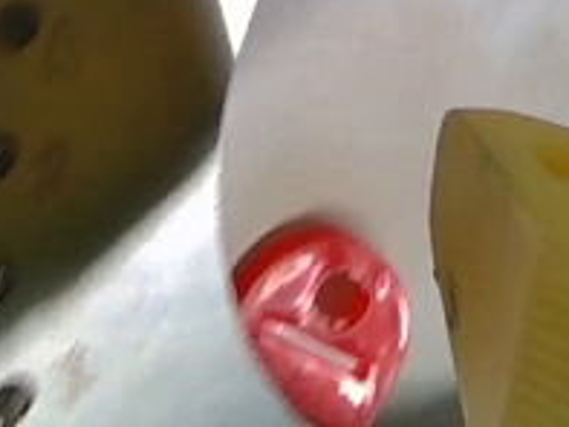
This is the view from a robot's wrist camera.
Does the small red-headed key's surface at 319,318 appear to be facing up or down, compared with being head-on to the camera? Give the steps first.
Normal (right, down, forward): (0.49, 0.33, -0.81)
Result: down
